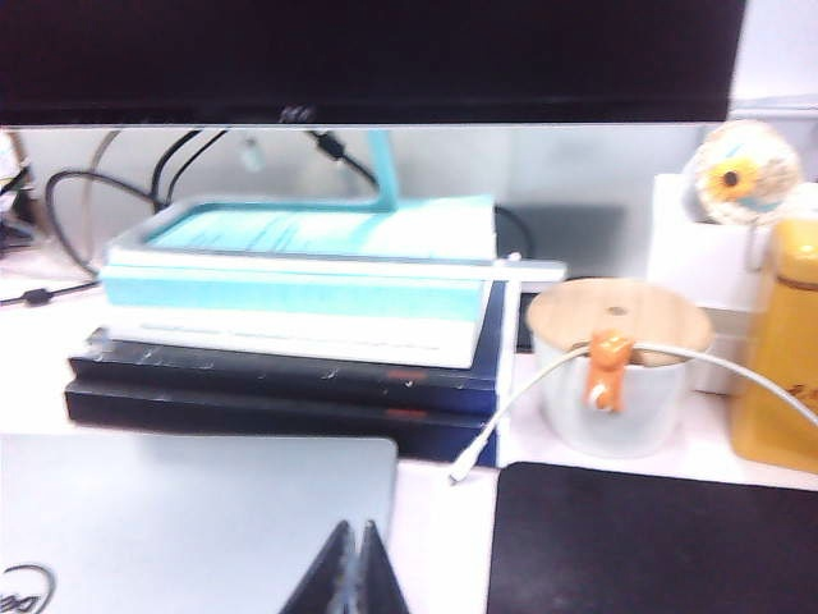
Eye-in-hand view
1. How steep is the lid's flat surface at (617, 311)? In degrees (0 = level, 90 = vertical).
3°
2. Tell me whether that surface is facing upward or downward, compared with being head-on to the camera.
upward
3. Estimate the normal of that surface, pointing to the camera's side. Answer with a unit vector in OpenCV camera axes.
(-0.04, -0.87, -0.50)
